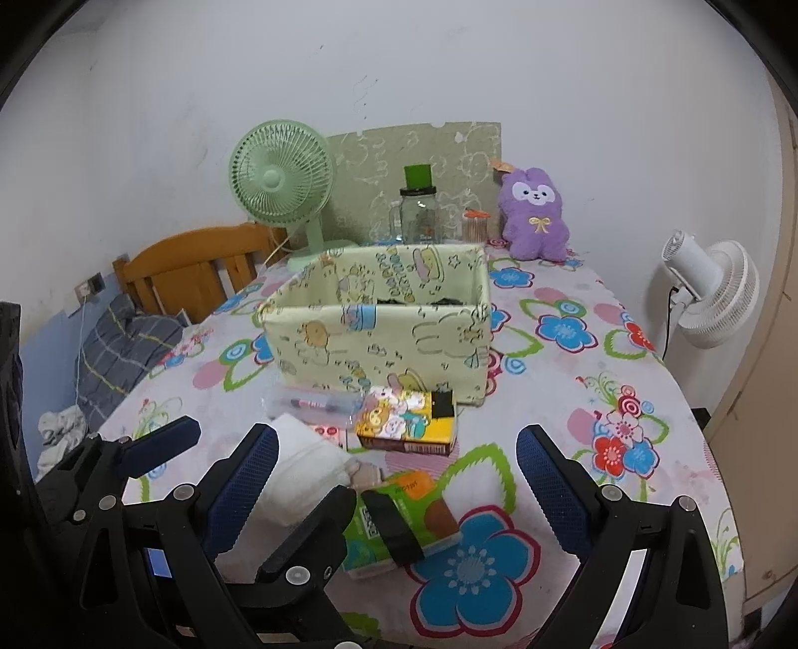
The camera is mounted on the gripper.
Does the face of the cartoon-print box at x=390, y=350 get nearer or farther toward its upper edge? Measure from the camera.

Nearer.

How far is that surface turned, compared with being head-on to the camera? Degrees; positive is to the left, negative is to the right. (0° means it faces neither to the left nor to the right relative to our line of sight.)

14

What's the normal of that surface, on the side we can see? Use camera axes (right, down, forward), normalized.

(-0.17, 0.52, -0.84)

